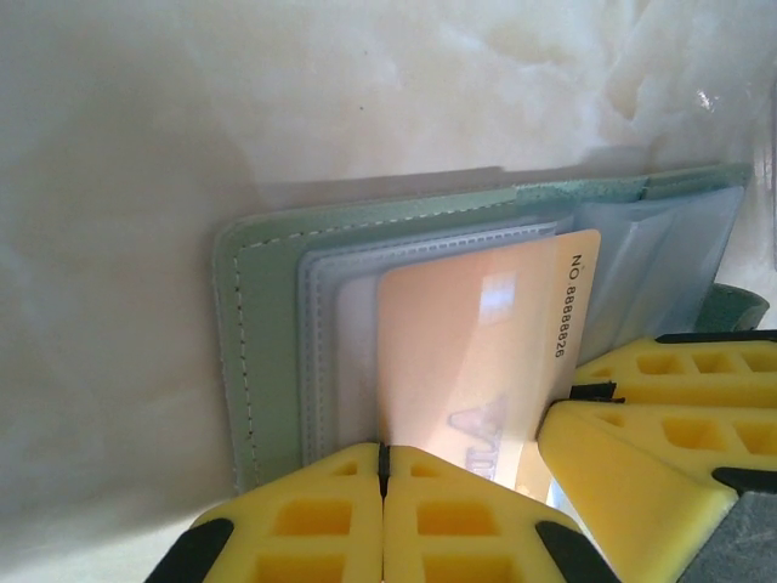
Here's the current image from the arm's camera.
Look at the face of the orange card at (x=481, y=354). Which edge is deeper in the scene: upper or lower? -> the lower edge
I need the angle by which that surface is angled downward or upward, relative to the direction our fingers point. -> 2 deg upward
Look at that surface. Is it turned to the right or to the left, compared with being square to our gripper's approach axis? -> to the right
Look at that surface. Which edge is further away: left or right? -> the right edge
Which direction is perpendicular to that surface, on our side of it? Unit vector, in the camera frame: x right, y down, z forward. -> [0.49, 0.35, -0.80]
